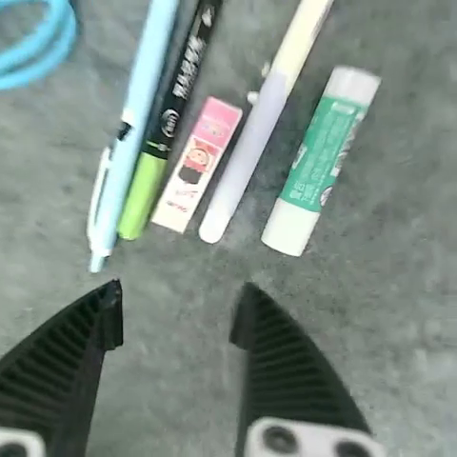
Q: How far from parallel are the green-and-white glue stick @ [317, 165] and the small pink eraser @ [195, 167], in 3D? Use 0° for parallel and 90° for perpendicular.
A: 5°.
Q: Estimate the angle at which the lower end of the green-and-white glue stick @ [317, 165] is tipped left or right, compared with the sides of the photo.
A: 23° left.
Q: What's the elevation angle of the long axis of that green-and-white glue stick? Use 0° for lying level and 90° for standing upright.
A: 0°.
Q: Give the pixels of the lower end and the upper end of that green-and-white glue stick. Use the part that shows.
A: [281, 252] and [359, 69]
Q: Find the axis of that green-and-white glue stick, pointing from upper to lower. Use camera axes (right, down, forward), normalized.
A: [-0.35, 0.92, 0.16]
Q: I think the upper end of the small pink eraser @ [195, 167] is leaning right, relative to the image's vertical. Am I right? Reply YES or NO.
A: YES
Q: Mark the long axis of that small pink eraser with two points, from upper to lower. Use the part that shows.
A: [225, 101] and [167, 229]
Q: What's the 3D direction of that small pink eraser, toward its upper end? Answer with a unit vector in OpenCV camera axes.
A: [0.43, -0.89, -0.14]
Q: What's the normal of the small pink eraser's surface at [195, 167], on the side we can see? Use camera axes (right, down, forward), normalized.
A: [0.17, 0.23, -0.96]
